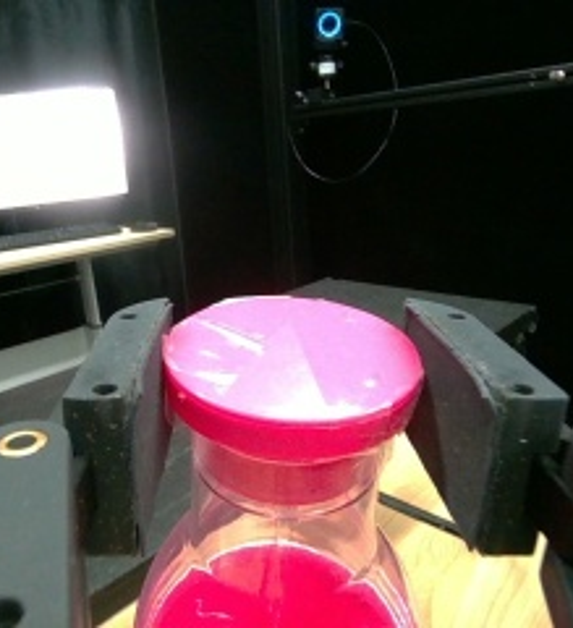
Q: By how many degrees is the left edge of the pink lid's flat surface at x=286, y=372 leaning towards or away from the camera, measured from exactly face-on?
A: 5 degrees towards
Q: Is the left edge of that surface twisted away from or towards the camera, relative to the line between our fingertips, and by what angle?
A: 0 degrees
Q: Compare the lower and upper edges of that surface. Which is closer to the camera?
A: Lower
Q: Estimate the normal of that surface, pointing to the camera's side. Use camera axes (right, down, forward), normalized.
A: [0.04, -0.92, -0.39]
